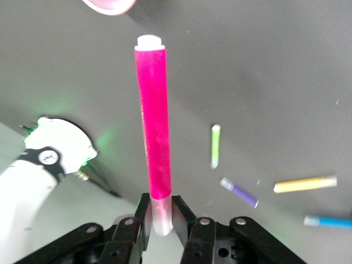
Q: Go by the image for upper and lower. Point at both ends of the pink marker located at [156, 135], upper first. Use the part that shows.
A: [149, 35] and [163, 235]
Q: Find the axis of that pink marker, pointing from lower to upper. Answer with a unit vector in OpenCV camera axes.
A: x=-0.02, y=-0.90, z=-0.44
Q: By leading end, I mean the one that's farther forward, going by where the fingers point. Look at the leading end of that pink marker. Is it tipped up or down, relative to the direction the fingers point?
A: Down
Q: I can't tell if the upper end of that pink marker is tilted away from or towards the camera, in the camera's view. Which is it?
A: Towards
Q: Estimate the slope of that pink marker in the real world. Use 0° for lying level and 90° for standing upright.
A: 17°
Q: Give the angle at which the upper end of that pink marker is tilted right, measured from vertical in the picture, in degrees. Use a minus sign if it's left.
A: -4
